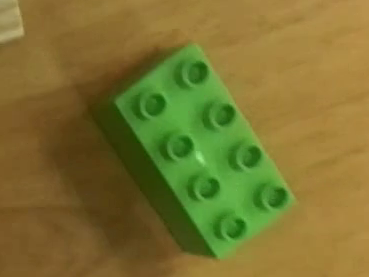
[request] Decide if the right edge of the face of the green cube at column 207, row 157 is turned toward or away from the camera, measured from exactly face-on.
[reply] Away from the camera.
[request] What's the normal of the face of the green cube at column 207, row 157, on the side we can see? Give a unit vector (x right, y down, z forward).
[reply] [0.52, -0.05, -0.85]
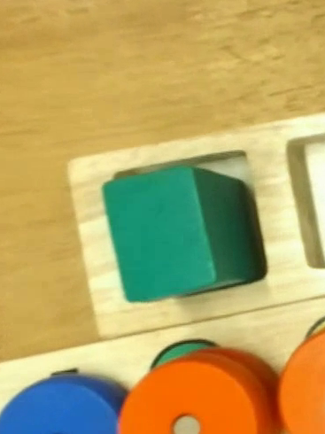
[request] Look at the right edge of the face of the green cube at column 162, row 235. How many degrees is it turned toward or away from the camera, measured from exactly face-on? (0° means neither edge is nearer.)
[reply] Toward the camera by 27°.
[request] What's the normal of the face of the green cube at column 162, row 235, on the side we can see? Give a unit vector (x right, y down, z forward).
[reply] [-0.45, -0.06, -0.89]
